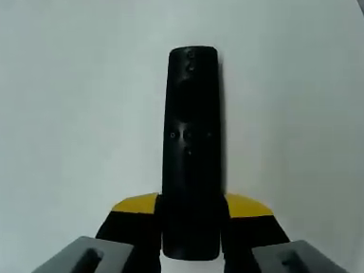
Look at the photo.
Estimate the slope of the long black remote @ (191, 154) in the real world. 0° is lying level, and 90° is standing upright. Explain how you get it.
Ends: lower (188, 260); upper (194, 46)
Axis, upper to lower (right, down, forward): (-0.04, 0.99, -0.16)
Up: (-0.15, -0.15, -0.98)
Result: 1°
